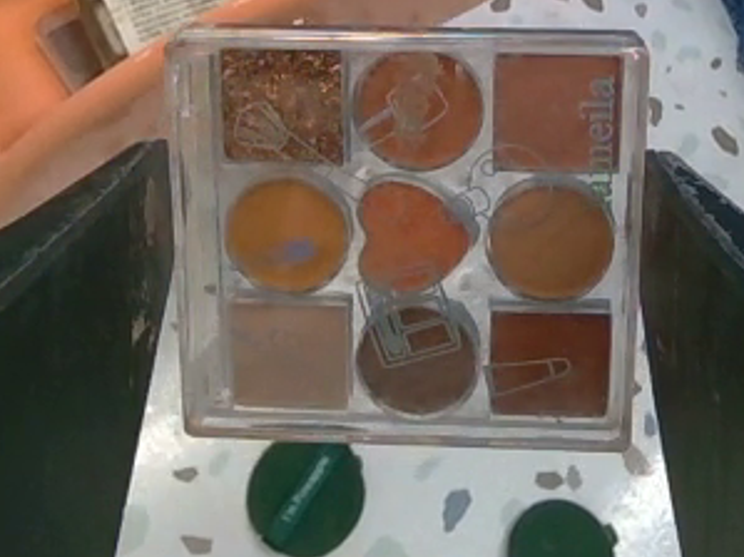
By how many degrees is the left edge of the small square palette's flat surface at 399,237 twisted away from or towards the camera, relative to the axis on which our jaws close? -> Away by 5°
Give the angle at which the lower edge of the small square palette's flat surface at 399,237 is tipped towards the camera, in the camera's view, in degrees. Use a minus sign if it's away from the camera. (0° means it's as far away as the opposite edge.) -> -21
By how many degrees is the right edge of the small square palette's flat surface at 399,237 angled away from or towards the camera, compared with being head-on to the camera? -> Towards by 8°
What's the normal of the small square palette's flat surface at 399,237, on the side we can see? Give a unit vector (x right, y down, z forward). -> (-0.15, 0.40, -0.91)
